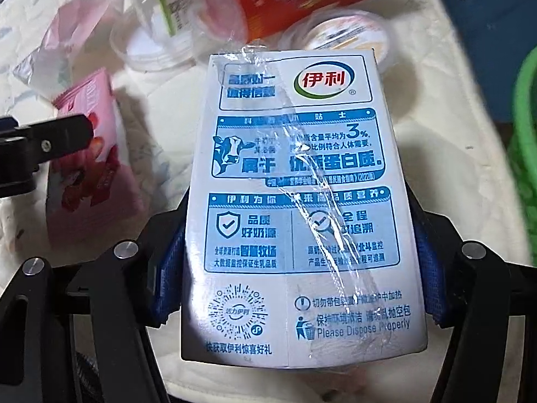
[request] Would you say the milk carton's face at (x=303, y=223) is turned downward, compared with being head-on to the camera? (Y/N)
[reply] N
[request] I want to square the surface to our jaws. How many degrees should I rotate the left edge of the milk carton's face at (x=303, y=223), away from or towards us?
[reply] Turn it towards us by 1°
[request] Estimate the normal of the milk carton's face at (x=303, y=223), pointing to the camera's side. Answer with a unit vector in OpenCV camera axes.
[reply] (-0.09, -0.32, -0.94)
